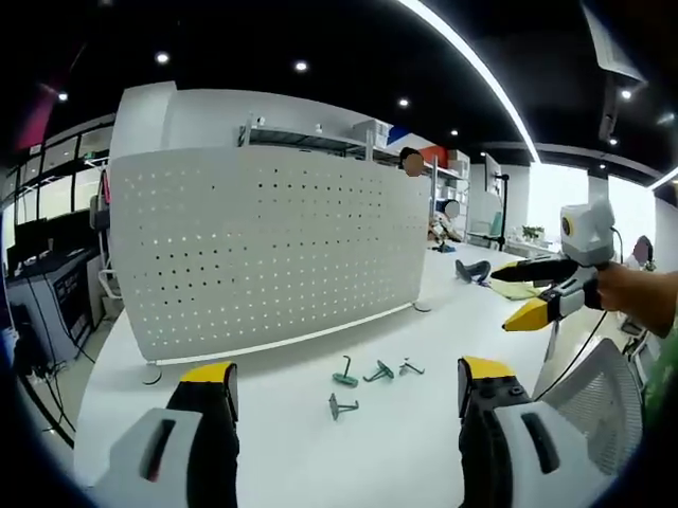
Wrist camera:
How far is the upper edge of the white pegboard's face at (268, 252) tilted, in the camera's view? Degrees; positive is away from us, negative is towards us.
-12

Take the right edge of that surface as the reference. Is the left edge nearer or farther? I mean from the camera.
nearer

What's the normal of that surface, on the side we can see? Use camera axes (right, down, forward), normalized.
x=0.53, y=0.21, z=-0.82

